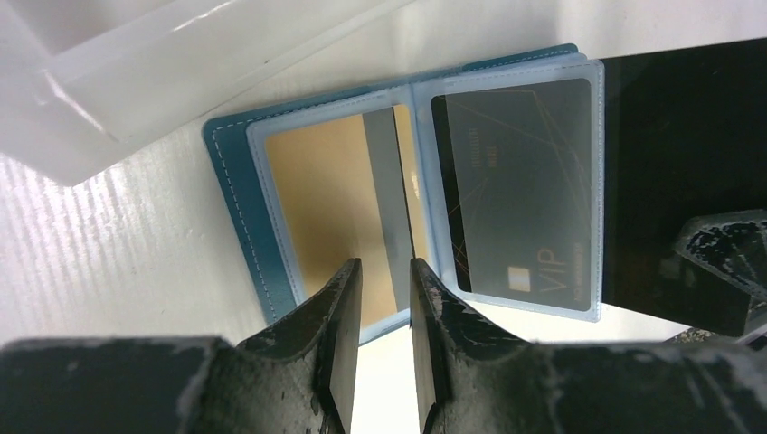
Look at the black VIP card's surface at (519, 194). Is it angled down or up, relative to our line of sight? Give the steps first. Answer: Normal (right, down, forward): [-0.70, 0.36, -0.62]
Result: Down
